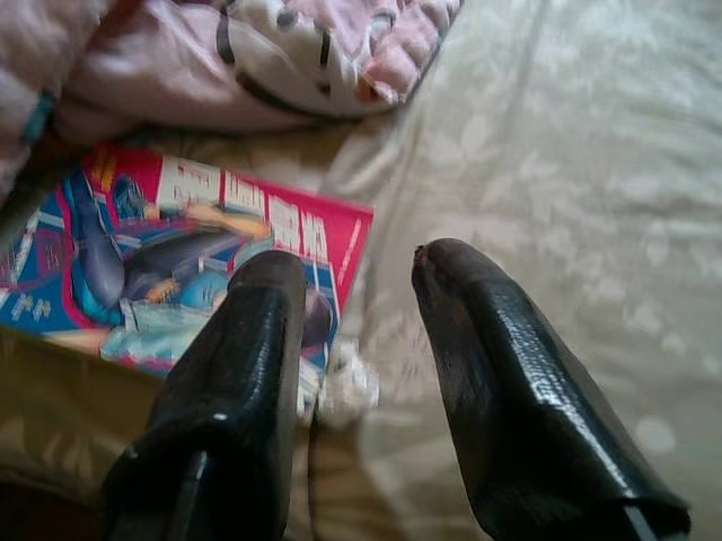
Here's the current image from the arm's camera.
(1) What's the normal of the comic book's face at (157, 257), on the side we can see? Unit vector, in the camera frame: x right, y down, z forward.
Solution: [0.09, -0.54, -0.84]
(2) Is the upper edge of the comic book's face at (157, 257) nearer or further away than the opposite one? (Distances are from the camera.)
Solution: Further away
